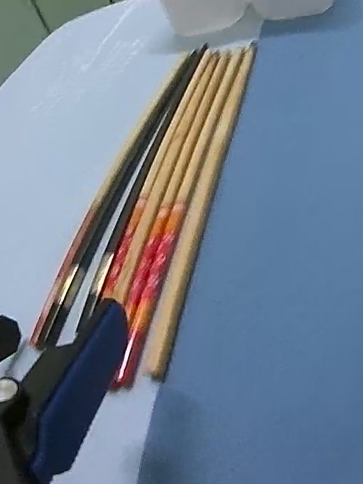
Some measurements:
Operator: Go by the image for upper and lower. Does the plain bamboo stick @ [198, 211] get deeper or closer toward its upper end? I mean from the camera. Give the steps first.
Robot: Ends: upper [254, 46]; lower [151, 378]
Axis, lower to upper (right, down, forward): (0.26, -0.81, 0.53)
Result: Deeper.
